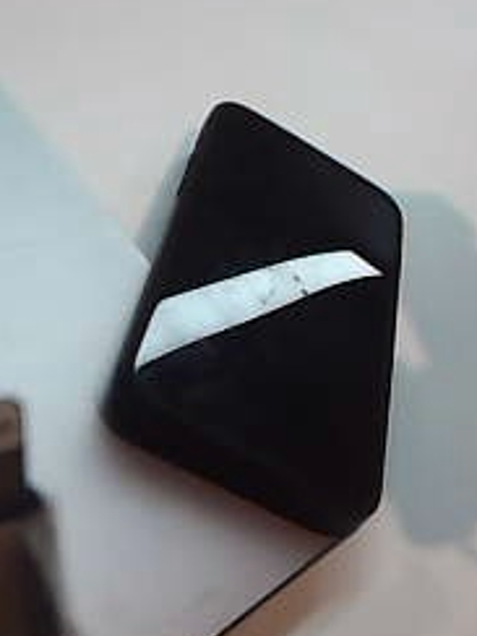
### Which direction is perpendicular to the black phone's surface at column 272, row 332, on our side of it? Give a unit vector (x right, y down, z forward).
[0.49, -0.63, -0.60]

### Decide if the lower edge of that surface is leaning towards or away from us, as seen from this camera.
Towards.

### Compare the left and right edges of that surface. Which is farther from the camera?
The right edge.

